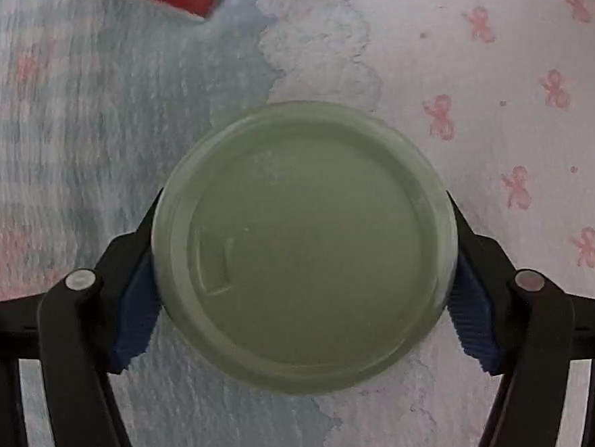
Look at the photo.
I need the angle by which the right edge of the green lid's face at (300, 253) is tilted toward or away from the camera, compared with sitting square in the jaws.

toward by 1°

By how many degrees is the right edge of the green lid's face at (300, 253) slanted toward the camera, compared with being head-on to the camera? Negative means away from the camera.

1

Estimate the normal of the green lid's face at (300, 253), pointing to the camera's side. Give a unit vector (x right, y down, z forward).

x=-0.02, y=0.03, z=-1.00

